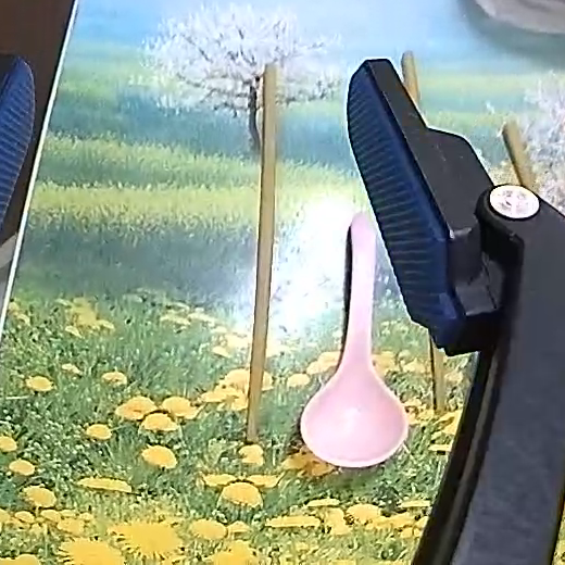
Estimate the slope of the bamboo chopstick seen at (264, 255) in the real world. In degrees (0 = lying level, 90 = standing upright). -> 0 deg.
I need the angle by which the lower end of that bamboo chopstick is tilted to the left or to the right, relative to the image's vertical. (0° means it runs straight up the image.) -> 3 deg to the left.
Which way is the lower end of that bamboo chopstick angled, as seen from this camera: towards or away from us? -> Towards us.
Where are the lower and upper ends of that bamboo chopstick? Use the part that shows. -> (251, 442) and (270, 64)
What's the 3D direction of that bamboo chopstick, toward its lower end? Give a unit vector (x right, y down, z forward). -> (-0.02, 0.94, -0.33)
